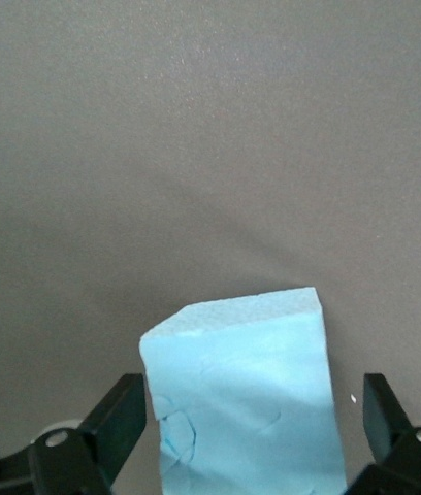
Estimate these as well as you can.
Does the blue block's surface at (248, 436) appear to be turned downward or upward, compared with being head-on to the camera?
downward

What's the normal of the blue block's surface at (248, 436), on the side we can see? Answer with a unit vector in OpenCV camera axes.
(-0.15, 0.11, -0.98)

